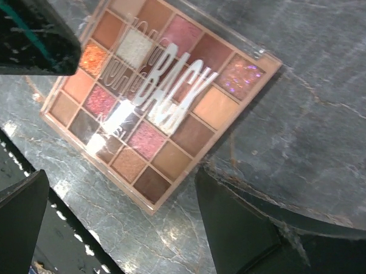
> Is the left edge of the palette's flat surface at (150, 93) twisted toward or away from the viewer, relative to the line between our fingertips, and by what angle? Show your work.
Normal (right, down, forward): x=-0.17, y=0.06, z=-0.98
Line between the fingertips: x=0.98, y=0.00, z=0.22
Result: away by 22 degrees
